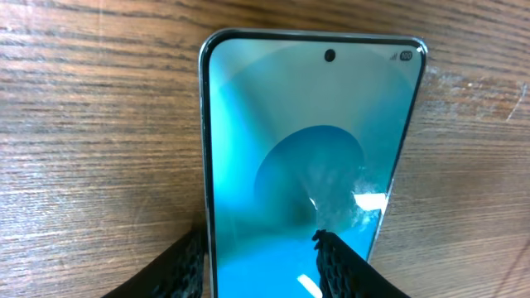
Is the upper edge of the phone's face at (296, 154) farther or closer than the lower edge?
Closer

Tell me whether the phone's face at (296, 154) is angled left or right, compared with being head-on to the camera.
Right

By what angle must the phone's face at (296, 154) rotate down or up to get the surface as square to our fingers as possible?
Turn it 1 degree down

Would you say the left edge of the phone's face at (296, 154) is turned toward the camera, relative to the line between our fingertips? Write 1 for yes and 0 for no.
1

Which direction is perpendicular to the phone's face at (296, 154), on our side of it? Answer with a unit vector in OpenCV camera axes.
(0.28, 0.41, -0.87)

